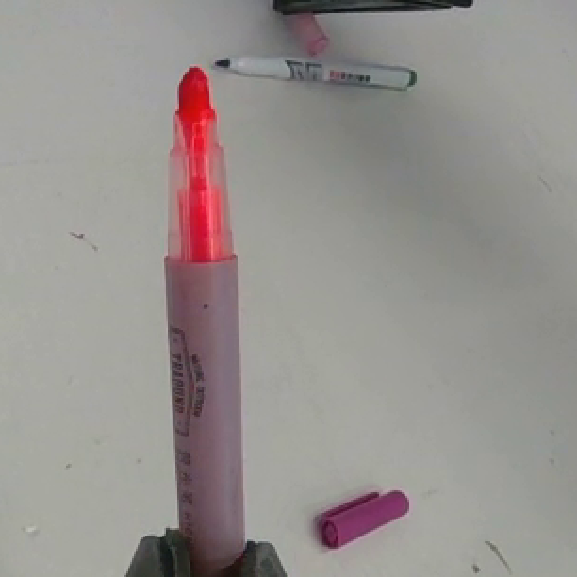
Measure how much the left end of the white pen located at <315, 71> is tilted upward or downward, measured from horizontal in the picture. Upward by 5°.
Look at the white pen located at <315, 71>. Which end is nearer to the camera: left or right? The left end.
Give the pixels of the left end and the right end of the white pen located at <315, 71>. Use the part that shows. <215, 63> and <416, 79>
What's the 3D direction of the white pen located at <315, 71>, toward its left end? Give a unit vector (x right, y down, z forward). [-0.79, 0.07, -0.61]
